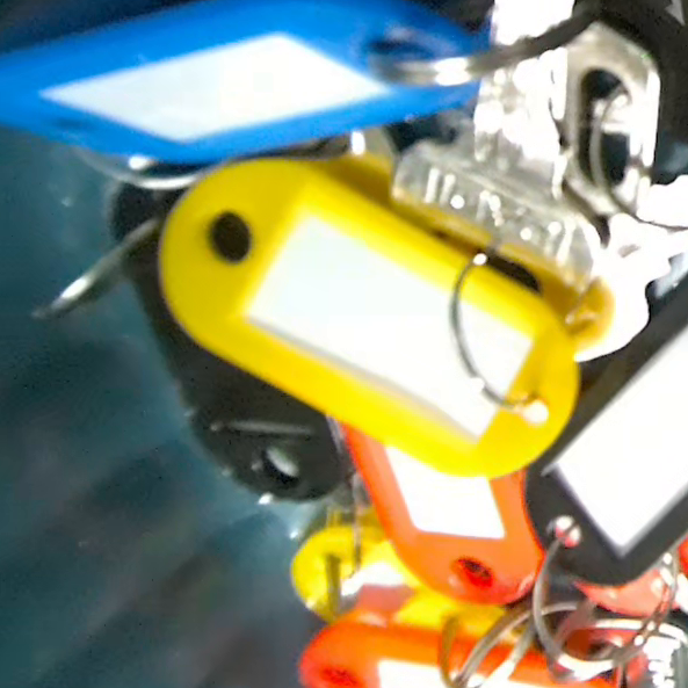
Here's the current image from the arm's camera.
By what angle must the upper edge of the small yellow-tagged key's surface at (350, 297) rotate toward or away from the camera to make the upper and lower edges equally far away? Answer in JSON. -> {"turn": "away", "degrees": 20}
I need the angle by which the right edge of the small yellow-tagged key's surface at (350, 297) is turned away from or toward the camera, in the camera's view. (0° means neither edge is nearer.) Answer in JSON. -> {"direction": "toward", "degrees": 34}
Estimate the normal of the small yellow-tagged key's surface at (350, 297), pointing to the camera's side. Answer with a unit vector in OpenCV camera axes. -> [-0.53, 0.33, -0.78]
